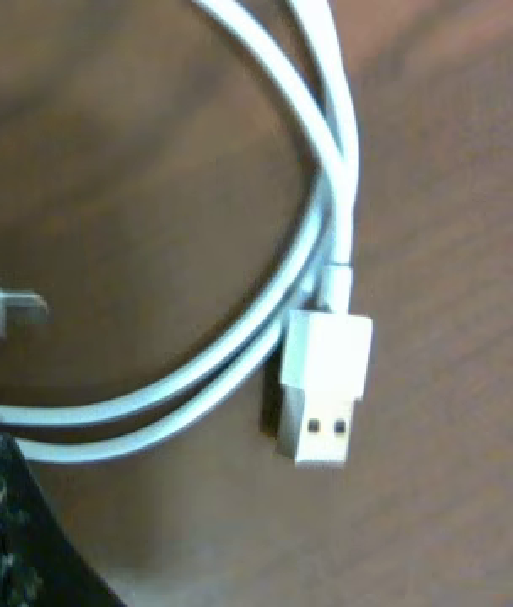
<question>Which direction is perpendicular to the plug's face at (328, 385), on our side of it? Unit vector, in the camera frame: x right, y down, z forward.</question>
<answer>(0.35, -0.01, -0.94)</answer>
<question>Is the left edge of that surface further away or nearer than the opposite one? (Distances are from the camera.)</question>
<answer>nearer</answer>
